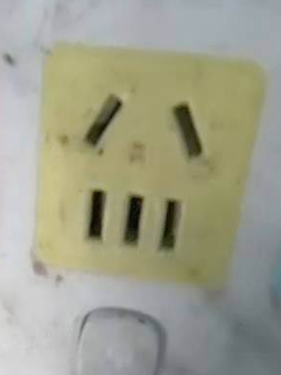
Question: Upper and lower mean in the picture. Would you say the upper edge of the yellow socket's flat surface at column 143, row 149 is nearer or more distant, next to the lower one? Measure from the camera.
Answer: Nearer

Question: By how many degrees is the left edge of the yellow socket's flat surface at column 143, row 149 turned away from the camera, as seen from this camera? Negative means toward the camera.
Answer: 5

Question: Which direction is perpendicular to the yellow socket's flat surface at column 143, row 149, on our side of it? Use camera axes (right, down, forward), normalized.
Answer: [-0.09, 0.24, -0.97]

